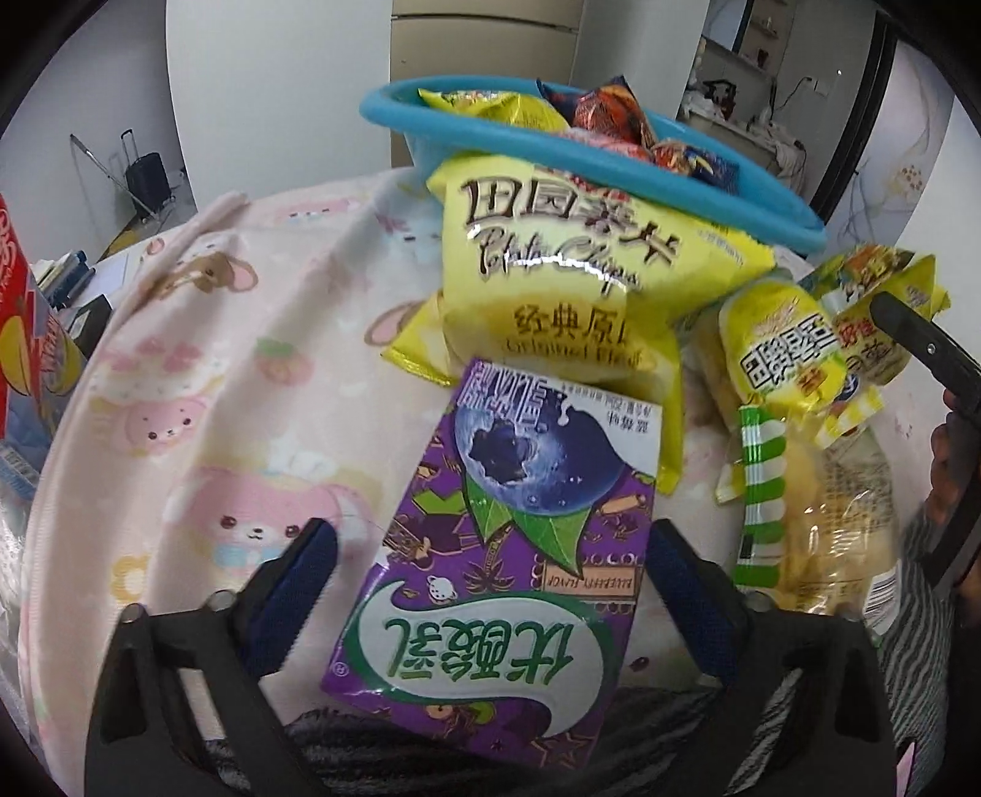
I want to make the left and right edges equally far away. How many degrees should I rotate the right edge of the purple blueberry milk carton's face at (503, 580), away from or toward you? turn it 5° toward me
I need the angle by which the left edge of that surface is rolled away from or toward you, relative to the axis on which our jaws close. 2° toward
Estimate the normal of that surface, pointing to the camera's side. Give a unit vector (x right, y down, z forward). (0.05, -0.57, -0.82)
